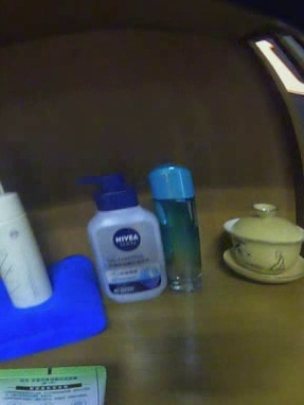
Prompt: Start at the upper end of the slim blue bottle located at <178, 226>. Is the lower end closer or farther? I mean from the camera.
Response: Farther.

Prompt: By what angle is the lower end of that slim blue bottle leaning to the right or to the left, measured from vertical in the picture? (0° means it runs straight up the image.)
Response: 9 deg right.

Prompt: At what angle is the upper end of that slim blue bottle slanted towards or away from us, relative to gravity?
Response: 1 deg away.

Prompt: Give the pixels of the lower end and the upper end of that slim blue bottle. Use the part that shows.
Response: <186, 291> and <166, 164>

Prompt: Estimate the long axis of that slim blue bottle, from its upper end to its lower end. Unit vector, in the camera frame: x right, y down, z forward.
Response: [0.14, 0.96, 0.23]

